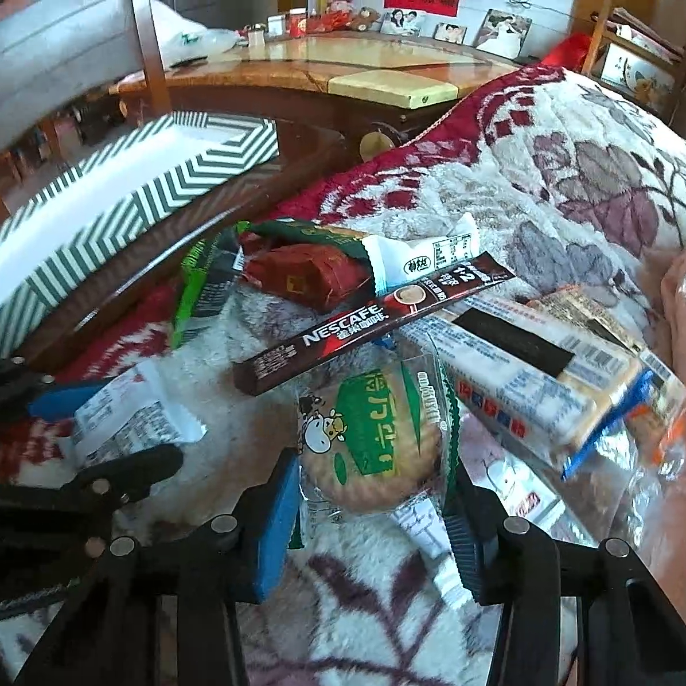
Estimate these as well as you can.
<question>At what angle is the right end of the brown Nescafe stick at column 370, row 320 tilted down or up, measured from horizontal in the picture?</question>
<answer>Up by 25 deg</answer>
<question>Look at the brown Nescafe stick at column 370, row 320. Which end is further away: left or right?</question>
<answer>Right</answer>
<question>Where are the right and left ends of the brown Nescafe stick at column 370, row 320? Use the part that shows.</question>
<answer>column 508, row 260 and column 235, row 385</answer>
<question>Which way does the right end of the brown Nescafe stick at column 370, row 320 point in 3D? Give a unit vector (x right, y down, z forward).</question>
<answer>x=0.90, y=-0.43, z=0.09</answer>
